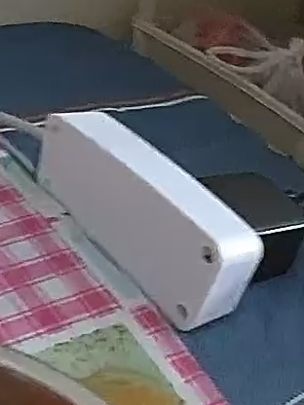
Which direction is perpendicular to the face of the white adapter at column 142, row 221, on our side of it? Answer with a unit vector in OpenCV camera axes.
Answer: x=-0.69, y=0.15, z=-0.71
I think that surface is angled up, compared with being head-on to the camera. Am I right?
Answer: no
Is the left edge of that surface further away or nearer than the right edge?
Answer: further away
